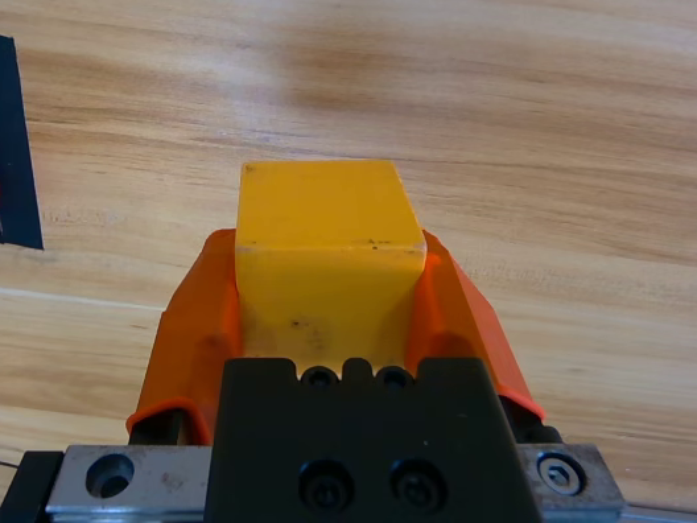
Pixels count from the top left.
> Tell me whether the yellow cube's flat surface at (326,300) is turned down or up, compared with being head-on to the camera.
Down
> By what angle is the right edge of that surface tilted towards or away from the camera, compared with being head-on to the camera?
Away by 6°
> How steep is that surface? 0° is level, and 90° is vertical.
6°
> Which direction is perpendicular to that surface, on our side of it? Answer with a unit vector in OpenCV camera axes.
x=0.11, y=0.60, z=-0.79
